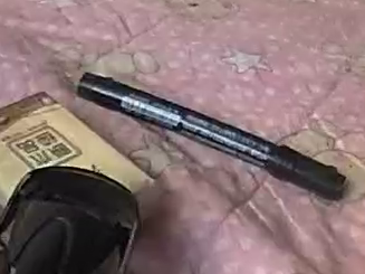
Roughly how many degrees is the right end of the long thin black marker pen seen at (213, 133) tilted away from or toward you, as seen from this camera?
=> 6 degrees toward me
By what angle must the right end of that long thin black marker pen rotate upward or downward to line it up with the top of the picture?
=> Turn it 22 degrees upward
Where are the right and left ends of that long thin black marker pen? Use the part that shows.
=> (347, 192) and (76, 82)
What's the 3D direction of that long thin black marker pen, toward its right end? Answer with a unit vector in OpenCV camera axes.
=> x=0.92, y=0.36, z=-0.14
